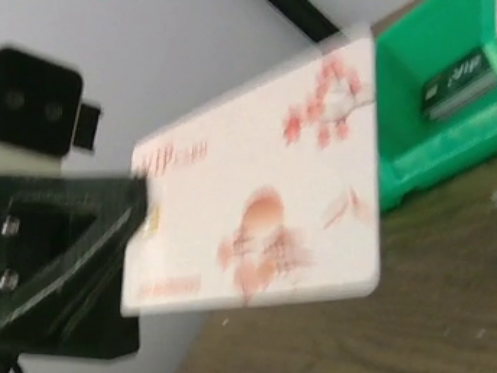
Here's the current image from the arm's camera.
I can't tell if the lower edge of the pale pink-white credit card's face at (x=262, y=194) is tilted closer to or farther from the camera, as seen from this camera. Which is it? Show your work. Normal (right, down, forward): (-0.70, -0.28, -0.66)
Result: closer to the camera
